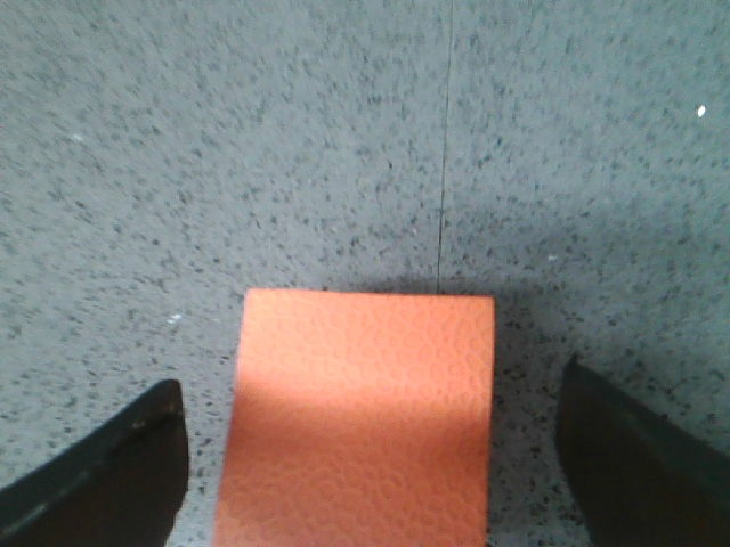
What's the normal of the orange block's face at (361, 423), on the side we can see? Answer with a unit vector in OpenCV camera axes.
(-0.12, -0.33, -0.94)
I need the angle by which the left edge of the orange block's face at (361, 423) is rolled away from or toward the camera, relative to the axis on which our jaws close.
6 deg away
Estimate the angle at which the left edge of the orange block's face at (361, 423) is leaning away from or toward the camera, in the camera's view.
7 deg away
